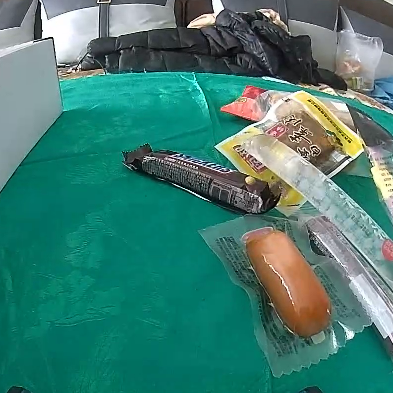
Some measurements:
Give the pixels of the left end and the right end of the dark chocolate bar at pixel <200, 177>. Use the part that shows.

<123, 152> and <275, 209>

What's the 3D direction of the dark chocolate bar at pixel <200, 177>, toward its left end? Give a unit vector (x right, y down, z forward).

(-0.84, -0.35, 0.42)

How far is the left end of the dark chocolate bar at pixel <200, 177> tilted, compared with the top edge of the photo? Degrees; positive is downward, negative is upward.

-21

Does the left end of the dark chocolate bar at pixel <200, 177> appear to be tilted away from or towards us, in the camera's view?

away

